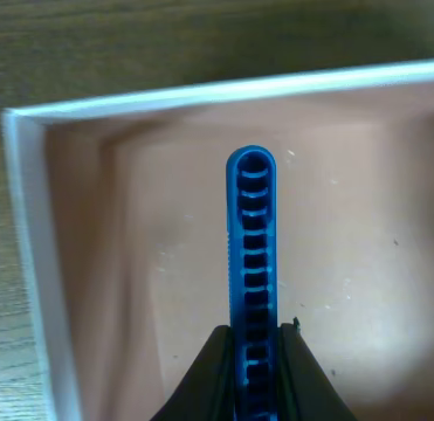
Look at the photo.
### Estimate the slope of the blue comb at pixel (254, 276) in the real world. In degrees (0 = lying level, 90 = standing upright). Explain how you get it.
Ends: upper (249, 146); lower (259, 420)
Axis, lower to upper (right, down, forward): (-0.04, -1.00, -0.02)
Up: (-0.11, 0.05, -0.99)
Result: 2 deg.

